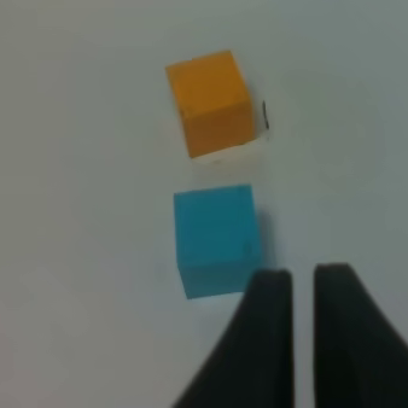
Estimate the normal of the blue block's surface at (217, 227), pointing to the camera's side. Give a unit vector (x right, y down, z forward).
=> (-0.11, -0.46, -0.88)
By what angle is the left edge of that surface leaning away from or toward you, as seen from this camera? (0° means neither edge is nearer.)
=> 6 degrees away
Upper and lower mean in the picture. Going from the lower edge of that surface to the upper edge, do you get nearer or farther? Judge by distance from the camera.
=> Farther
